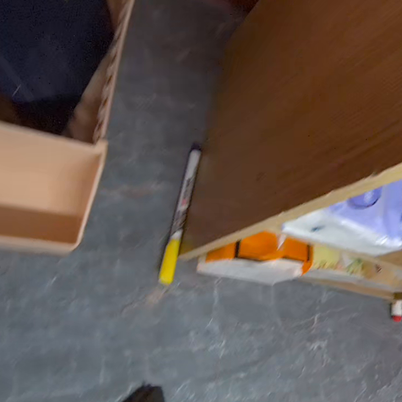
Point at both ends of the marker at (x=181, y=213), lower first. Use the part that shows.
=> (x=164, y=284) and (x=197, y=144)
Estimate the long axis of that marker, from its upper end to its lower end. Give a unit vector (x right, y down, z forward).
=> [-0.20, 0.92, -0.33]
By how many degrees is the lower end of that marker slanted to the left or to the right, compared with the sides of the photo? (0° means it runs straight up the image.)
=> left by 13°
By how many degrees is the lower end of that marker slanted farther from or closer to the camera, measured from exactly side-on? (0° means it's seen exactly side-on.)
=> closer by 18°
